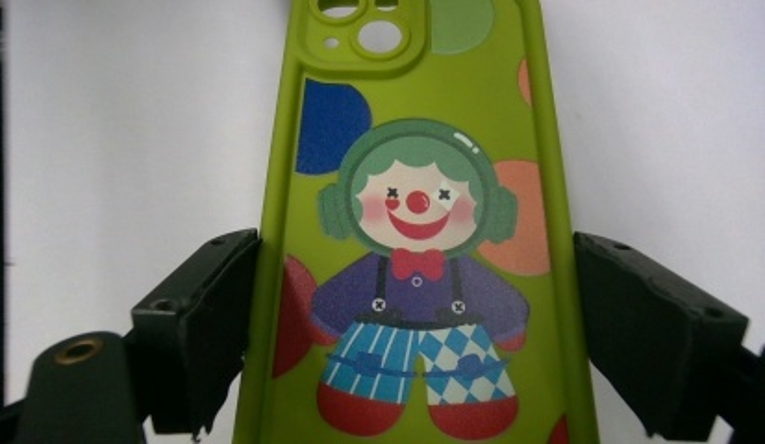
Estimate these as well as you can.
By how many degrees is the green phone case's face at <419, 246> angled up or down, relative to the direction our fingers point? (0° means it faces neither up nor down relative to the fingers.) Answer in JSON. {"direction": "up", "degrees": 33}
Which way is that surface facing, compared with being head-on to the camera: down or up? up
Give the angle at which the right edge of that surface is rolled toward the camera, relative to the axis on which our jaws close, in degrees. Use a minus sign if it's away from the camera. 2
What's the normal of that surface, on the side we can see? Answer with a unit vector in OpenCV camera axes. [-0.01, -0.26, -0.96]
